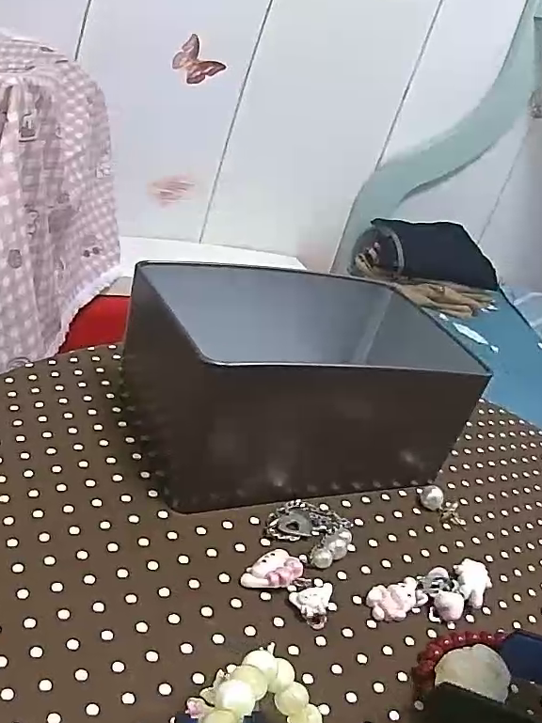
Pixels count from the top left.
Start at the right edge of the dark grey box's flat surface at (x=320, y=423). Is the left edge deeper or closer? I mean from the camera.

closer

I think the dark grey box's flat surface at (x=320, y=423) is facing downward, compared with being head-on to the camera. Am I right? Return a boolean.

true

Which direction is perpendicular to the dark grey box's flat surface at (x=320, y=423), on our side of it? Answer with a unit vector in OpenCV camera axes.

(0.41, 0.52, -0.75)

